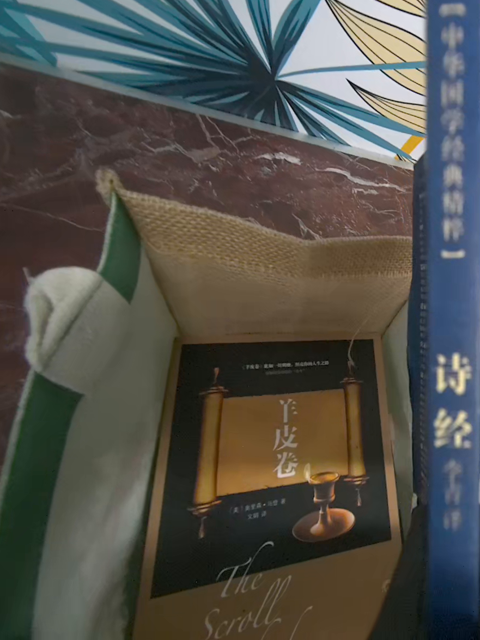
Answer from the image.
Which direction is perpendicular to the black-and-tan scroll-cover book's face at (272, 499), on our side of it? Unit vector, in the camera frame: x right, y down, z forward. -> (-0.13, -0.42, -0.90)
